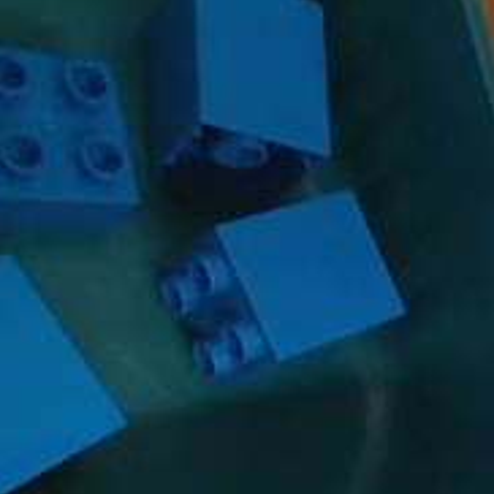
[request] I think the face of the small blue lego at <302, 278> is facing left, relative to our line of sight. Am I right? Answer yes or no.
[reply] No.
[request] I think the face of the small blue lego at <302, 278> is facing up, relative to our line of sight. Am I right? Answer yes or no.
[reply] Yes.
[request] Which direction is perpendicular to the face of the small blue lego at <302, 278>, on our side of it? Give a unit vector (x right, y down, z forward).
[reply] x=0.42, y=-0.32, z=-0.85
